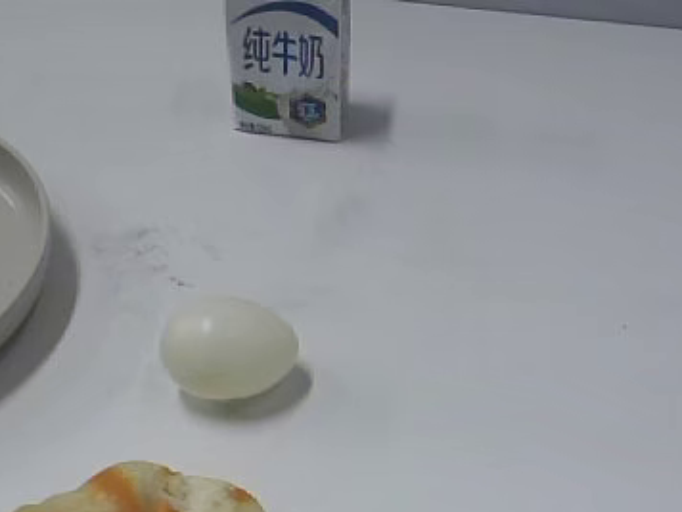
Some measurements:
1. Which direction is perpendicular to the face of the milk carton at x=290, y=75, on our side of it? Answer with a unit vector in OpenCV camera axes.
[-0.18, 0.60, -0.78]
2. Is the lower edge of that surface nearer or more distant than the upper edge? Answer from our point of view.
More distant.
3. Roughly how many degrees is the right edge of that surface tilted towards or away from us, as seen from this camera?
14° towards.
